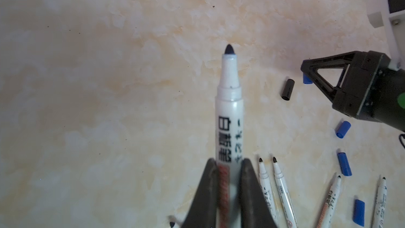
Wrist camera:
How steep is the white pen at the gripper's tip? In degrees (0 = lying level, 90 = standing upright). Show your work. Ends: lower <229, 227>; upper <228, 44>
Axis, upper to lower (right, down, forward): x=0.02, y=0.97, z=0.25
Up: x=0.31, y=-0.05, z=-0.95
Result: 16°
